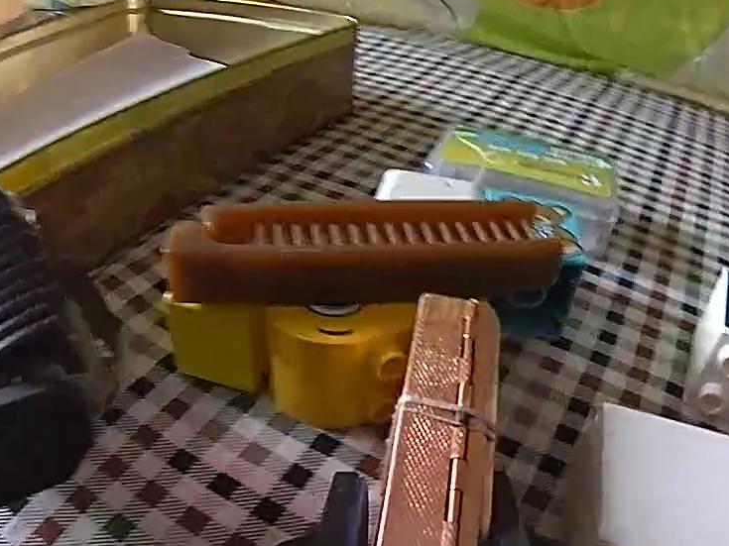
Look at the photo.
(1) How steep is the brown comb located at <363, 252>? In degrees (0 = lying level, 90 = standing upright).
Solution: 0 deg.
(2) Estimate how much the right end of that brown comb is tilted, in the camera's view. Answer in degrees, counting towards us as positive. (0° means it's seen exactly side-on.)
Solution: -9
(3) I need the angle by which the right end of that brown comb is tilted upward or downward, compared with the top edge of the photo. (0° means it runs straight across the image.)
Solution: 1 deg up.
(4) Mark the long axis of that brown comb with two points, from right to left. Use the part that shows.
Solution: <564, 251> and <164, 259>
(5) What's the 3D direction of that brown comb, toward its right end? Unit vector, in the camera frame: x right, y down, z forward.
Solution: (0.99, -0.02, 0.13)
